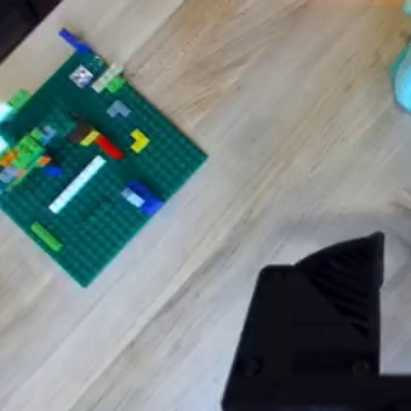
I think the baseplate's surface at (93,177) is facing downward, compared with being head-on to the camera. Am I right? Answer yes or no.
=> No
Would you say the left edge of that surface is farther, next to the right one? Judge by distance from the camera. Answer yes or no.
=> Yes
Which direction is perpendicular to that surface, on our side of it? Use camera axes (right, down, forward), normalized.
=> (-0.37, -0.13, -0.92)
